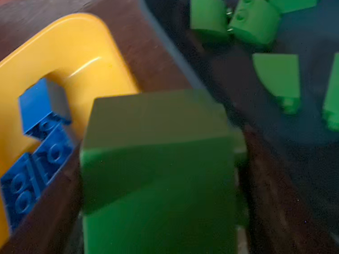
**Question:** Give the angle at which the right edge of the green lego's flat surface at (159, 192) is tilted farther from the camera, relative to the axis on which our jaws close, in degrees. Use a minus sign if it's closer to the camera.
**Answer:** 1

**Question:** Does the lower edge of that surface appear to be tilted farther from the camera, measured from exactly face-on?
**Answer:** yes

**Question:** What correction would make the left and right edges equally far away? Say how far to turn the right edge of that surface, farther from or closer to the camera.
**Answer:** turn it 1 degree closer to the camera

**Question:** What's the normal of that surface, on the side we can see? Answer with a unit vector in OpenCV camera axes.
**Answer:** x=0.04, y=0.43, z=-0.90

